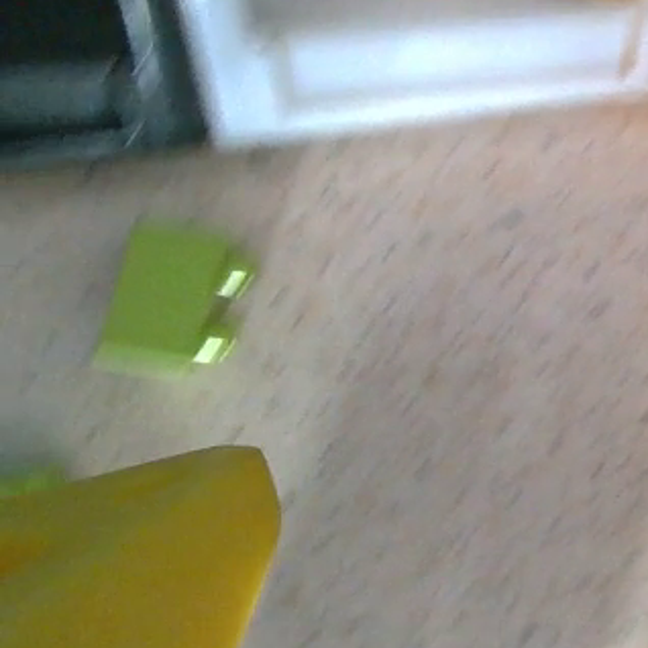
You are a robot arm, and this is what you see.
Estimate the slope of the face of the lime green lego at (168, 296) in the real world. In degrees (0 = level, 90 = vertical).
1°.
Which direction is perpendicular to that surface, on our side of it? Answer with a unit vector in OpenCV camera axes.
(-0.01, 0.01, -1.00)
